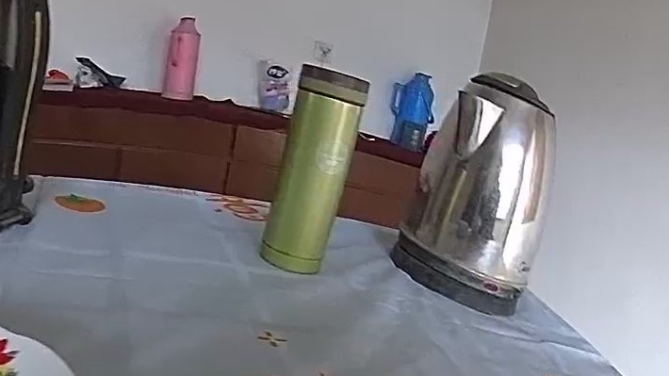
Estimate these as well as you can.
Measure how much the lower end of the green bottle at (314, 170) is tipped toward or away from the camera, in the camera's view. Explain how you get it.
Ends: lower (284, 269); upper (340, 72)
Axis, upper to lower (right, down, forward): [-0.31, 0.94, 0.14]
Result: 7° away from the camera
